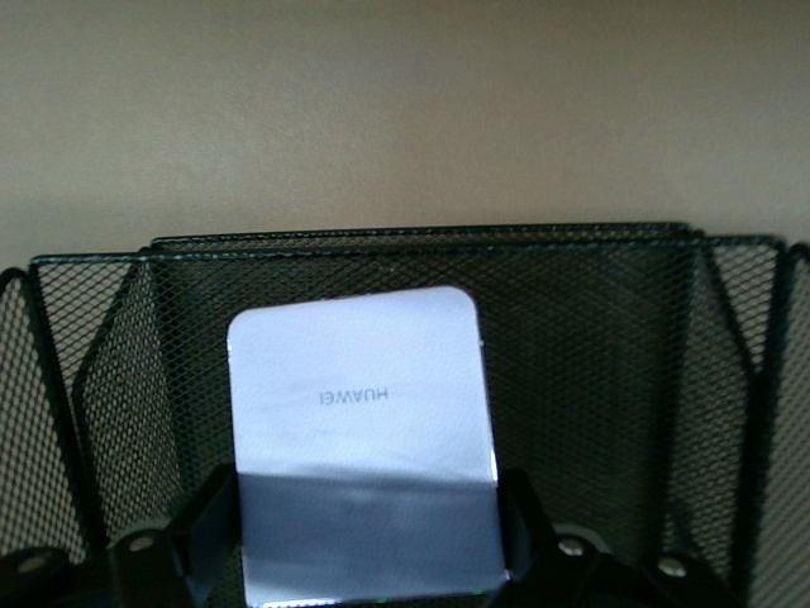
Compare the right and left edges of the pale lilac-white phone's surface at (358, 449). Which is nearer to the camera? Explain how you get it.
Normal (right, down, forward): x=-0.09, y=-0.14, z=-0.99
Result: the right edge
